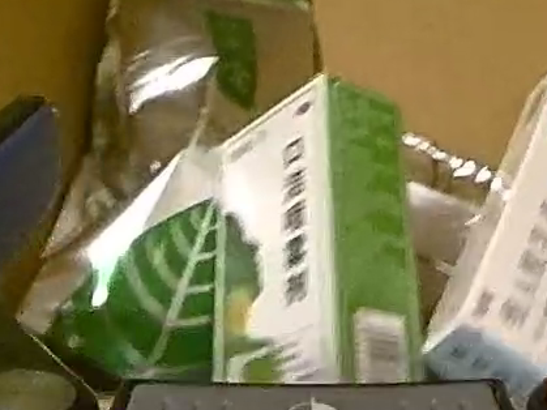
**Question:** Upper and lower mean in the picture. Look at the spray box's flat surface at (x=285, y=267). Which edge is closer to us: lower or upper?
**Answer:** Lower

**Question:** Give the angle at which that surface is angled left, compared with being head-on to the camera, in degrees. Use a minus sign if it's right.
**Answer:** 50

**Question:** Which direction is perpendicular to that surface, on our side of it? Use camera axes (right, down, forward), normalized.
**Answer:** [-0.74, -0.33, -0.58]

